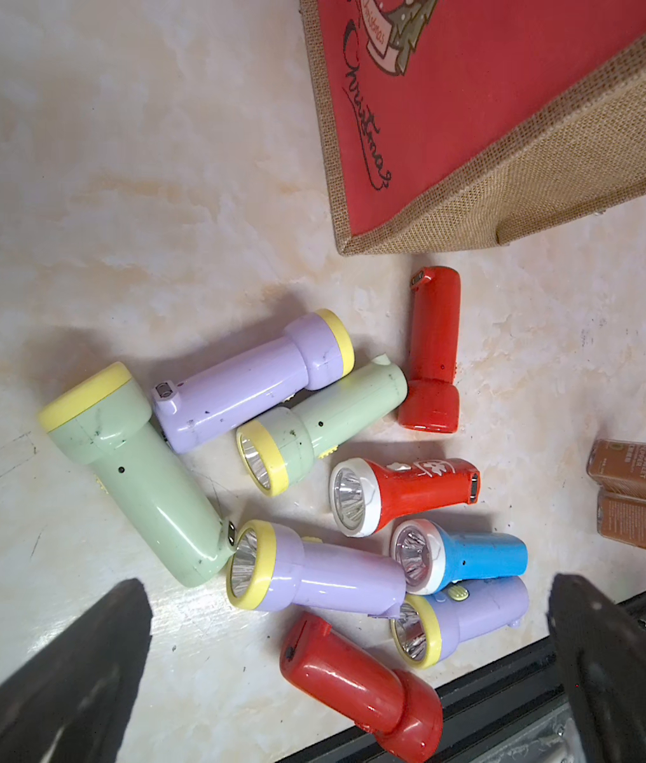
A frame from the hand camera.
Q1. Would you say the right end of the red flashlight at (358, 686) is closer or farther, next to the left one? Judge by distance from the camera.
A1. farther

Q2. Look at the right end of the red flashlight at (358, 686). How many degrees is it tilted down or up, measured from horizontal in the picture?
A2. down by 32°

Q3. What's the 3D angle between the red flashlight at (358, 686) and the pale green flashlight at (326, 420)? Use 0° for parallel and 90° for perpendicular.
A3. 64°

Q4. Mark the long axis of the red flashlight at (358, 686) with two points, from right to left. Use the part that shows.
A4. (440, 738) and (284, 640)

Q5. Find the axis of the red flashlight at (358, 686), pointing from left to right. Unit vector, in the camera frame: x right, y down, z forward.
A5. [0.74, 0.62, 0.26]

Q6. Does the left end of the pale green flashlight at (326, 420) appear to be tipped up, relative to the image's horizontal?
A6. no

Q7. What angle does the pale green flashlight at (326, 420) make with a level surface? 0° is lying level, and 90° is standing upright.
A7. 6°

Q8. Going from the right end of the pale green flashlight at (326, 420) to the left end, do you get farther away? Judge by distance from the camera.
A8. no

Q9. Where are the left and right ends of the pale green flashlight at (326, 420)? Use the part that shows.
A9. (248, 471) and (401, 371)

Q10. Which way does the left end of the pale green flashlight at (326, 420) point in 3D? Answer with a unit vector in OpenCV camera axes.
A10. [-0.76, 0.42, -0.50]

